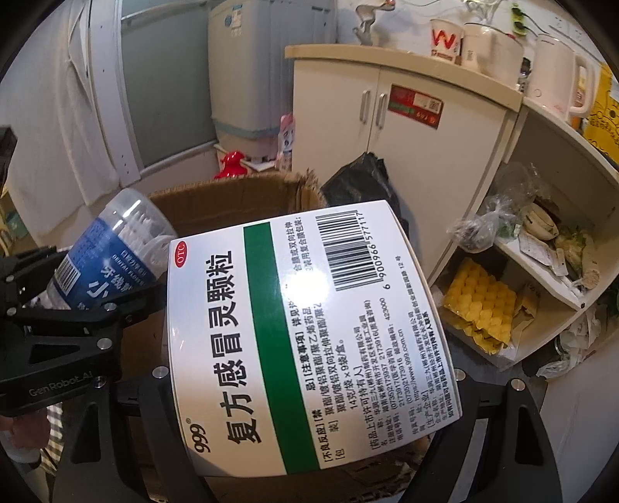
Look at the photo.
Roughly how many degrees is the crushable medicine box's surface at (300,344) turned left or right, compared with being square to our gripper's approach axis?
right by 2°
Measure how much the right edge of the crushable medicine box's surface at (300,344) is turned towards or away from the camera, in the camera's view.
0°
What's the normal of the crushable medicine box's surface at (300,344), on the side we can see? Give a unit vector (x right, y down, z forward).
(0.03, -0.43, -0.90)
